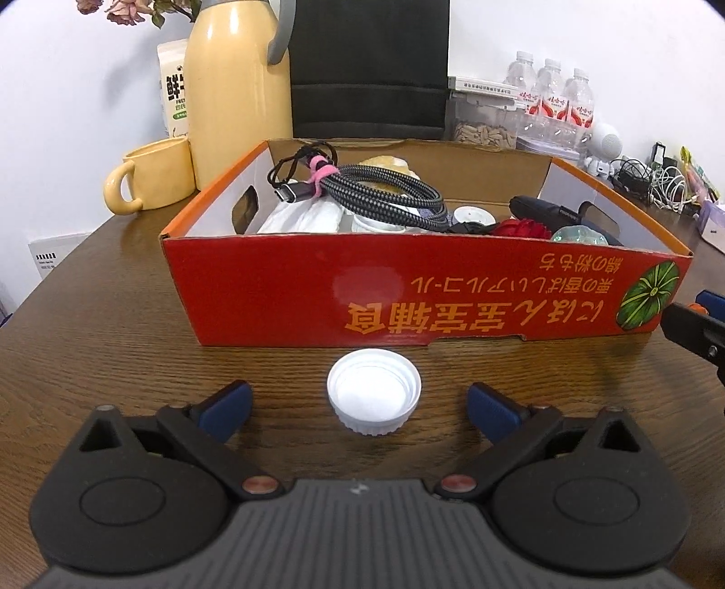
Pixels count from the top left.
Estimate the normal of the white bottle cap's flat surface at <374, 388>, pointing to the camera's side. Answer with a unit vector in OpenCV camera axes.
x=0.03, y=-0.75, z=-0.66

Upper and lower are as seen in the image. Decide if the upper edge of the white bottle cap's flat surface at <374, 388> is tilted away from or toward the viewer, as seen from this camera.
away

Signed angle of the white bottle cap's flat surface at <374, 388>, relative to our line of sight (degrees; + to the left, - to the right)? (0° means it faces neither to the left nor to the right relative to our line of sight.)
-4

